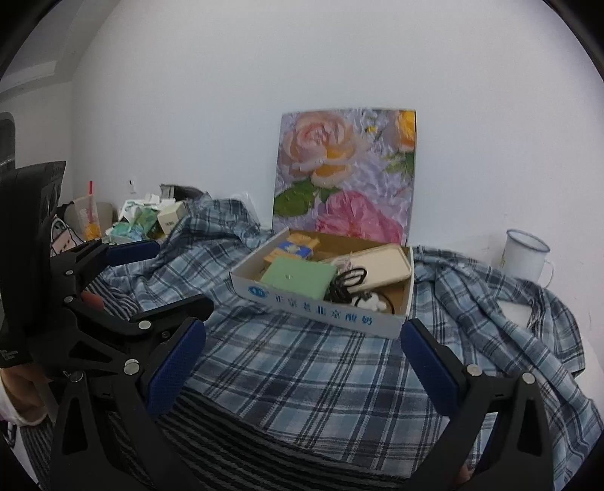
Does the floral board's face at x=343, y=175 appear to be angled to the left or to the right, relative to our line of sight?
Left.
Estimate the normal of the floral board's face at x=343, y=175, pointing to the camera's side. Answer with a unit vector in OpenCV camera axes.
[-0.45, 0.13, -0.88]
